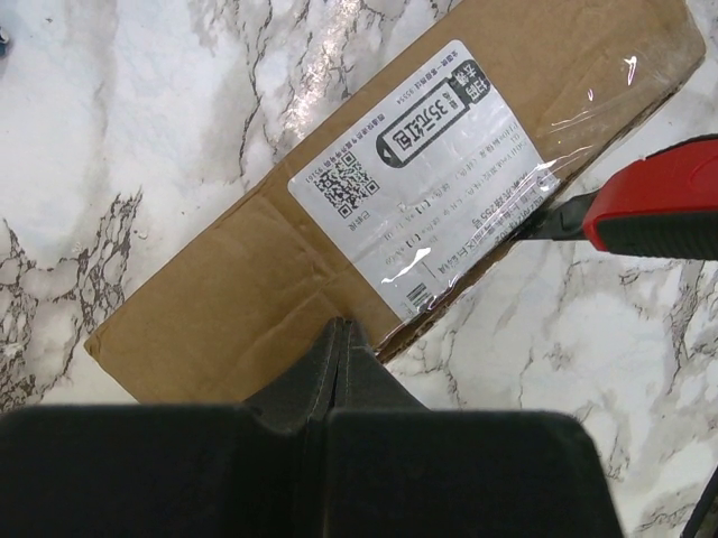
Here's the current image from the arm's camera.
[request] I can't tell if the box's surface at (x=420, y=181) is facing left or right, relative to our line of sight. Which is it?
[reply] right
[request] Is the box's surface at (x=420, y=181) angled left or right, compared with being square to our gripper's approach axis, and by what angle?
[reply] right by 11 degrees
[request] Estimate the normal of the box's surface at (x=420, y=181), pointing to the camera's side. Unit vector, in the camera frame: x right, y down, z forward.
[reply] (0.13, 0.09, -0.99)
